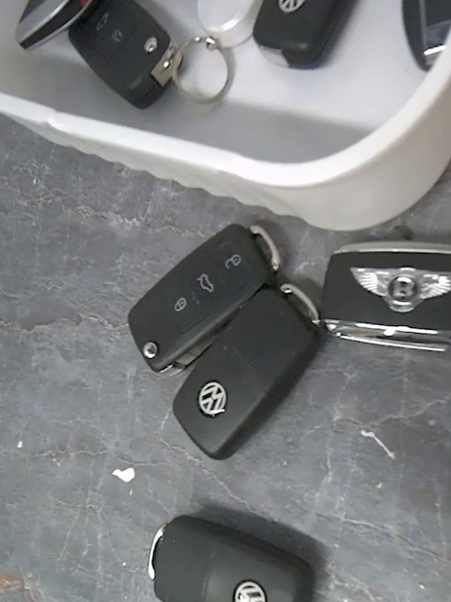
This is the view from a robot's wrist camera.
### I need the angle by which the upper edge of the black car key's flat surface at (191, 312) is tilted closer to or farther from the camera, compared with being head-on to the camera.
16 degrees farther from the camera.

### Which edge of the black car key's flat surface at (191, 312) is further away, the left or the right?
The left edge.

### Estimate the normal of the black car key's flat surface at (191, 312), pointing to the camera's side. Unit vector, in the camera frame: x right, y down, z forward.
[-0.45, -0.26, -0.85]

